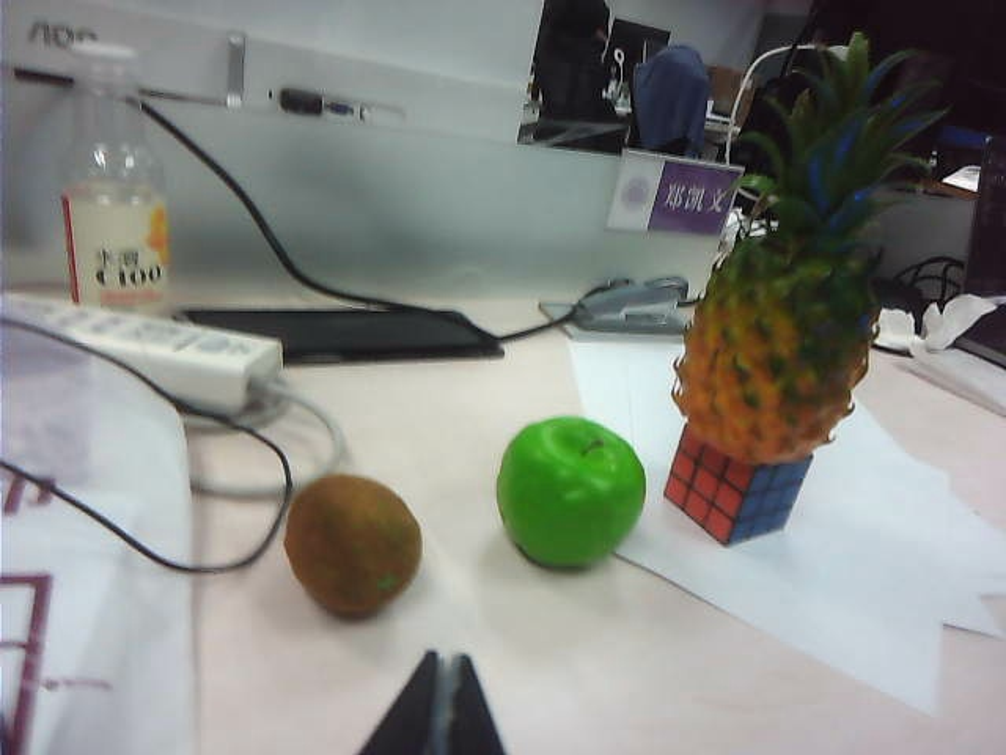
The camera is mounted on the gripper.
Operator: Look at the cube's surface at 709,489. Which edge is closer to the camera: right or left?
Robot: Right.
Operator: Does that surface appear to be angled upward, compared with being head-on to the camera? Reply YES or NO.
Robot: NO
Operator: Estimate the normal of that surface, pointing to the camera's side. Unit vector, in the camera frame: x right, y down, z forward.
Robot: x=-0.84, y=0.14, z=-0.53
